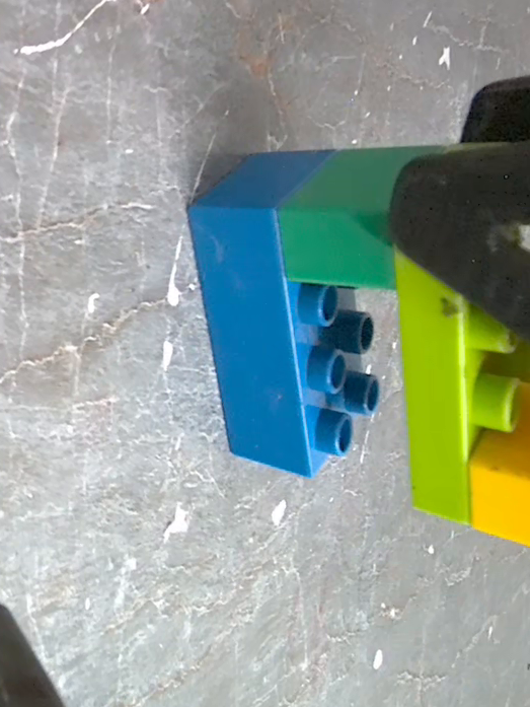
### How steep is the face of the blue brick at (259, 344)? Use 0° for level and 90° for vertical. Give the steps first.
Normal (right, down, forward): [-0.39, 0.50, -0.77]
Up: [0.90, 0.14, -0.41]
Result: 88 degrees

